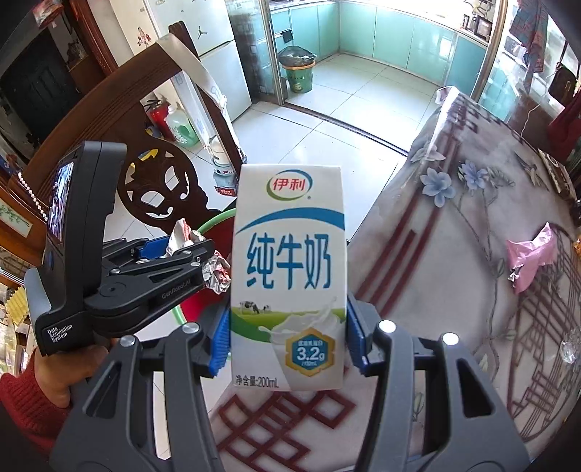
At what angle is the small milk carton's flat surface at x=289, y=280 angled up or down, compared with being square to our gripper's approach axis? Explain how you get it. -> Normal (right, down, forward): (-0.01, -0.18, -0.98)
Fingers: (-0.01, -0.29, 0.96)
Result: up by 27 degrees
